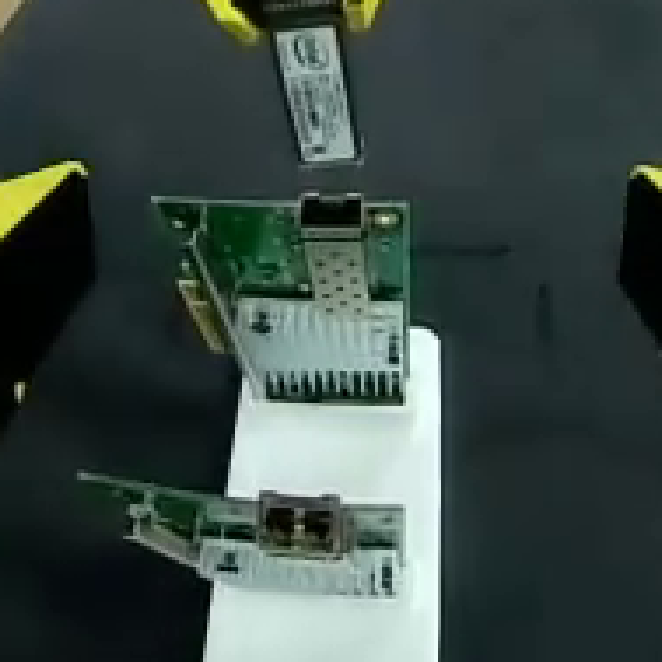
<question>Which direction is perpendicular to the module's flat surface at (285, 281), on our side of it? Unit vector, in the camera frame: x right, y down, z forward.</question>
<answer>(-0.06, 0.88, -0.48)</answer>
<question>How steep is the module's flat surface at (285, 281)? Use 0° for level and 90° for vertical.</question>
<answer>86°</answer>
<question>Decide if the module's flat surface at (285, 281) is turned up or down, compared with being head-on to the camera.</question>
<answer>Down</answer>
